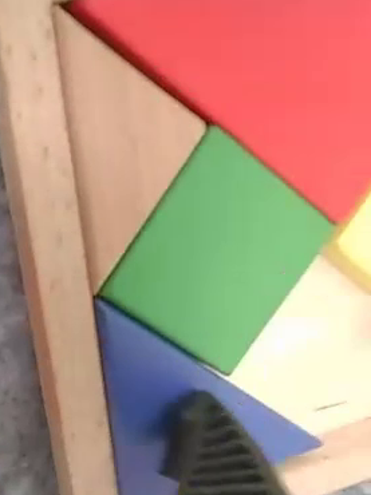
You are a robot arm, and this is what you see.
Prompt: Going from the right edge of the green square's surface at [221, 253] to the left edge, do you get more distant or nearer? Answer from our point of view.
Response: Nearer.

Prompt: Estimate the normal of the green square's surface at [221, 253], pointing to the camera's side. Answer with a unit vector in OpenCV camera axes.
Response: x=0.57, y=0.20, z=-0.79

